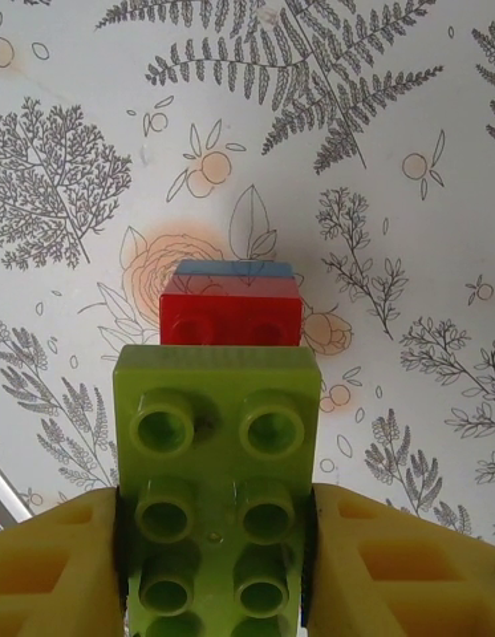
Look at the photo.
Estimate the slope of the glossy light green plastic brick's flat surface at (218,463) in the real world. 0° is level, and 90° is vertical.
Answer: 7 deg
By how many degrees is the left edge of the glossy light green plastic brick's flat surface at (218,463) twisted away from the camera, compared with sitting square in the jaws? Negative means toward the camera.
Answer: 2
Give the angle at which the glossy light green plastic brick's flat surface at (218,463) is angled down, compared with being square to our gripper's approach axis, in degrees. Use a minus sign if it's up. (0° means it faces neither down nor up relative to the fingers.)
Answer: -13
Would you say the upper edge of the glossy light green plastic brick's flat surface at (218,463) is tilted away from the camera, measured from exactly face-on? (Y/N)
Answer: N
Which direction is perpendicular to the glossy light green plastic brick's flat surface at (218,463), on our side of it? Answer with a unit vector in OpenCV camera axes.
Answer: x=0.05, y=0.21, z=-0.98
